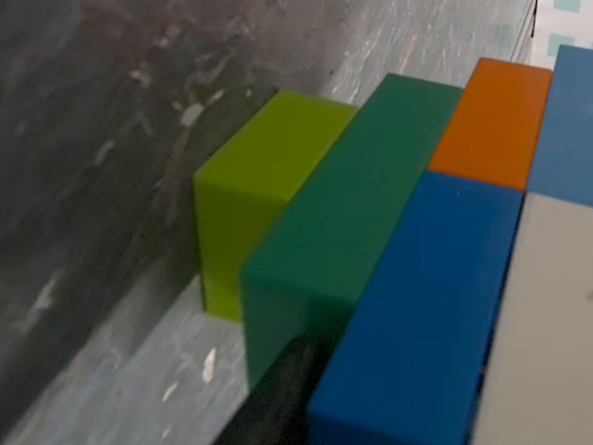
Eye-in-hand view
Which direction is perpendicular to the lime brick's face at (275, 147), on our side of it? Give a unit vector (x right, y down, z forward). (-0.02, -0.73, -0.68)
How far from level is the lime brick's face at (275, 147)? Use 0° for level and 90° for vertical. 87°
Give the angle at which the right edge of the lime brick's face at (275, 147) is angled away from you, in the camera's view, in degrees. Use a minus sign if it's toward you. -2
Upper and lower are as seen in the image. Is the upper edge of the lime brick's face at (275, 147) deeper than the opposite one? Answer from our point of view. yes
